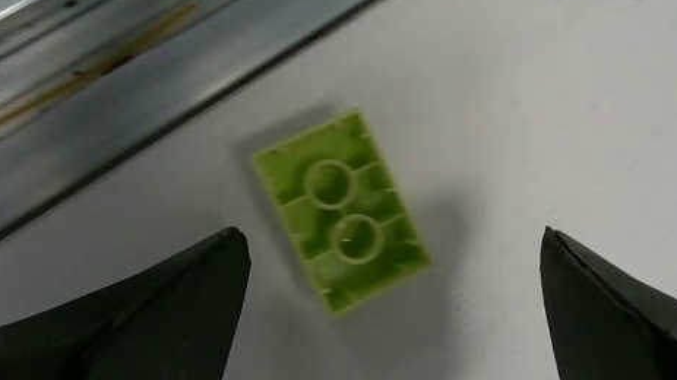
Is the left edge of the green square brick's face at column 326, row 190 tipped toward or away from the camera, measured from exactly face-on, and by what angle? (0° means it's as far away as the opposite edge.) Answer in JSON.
{"direction": "toward", "degrees": 6}
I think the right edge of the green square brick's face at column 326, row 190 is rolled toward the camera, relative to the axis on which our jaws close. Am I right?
no
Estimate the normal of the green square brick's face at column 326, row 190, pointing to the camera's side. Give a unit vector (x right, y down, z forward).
x=0.12, y=-0.01, z=-0.99
